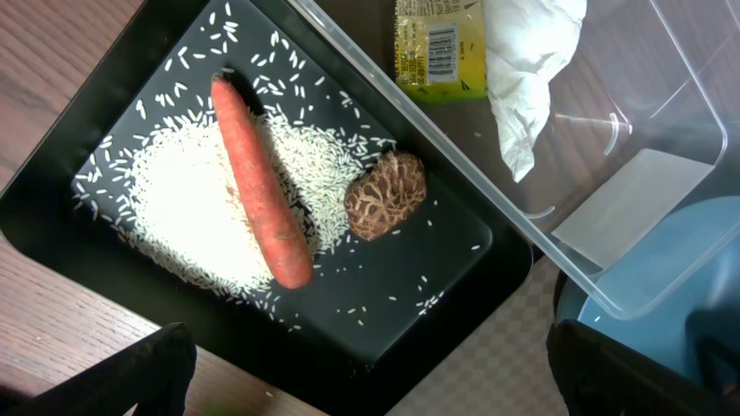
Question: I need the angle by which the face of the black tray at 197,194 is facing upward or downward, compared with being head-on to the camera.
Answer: 19° downward

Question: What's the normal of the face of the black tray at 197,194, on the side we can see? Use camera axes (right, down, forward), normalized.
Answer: x=0.18, y=0.34, z=-0.92

